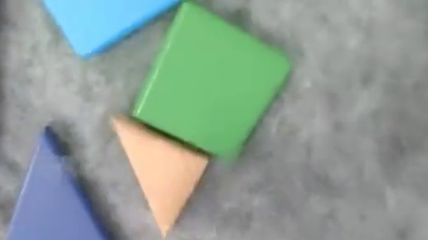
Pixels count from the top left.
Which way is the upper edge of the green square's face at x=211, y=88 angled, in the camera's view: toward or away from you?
Toward
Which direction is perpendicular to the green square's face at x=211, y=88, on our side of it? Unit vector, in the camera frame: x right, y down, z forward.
[0.10, 0.28, -0.95]
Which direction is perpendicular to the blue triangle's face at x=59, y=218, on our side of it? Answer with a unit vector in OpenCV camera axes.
[0.10, 0.26, -0.96]
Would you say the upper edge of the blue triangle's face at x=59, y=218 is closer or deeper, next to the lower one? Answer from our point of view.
Closer
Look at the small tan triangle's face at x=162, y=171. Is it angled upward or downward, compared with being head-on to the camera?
Down
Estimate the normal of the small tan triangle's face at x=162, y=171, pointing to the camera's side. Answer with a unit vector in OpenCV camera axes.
[0.08, 0.29, -0.95]
